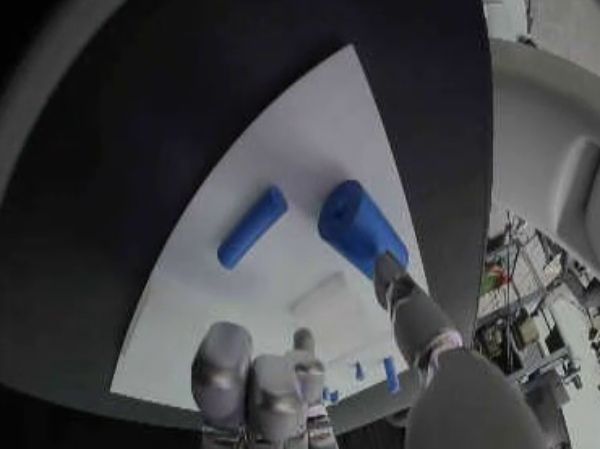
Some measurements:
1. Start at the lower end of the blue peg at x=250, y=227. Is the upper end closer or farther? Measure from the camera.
closer
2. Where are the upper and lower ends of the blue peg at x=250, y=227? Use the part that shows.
x=282, y=194 and x=220, y=263
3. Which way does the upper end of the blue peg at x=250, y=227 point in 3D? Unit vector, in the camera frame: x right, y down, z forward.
x=0.77, y=-0.55, z=-0.31
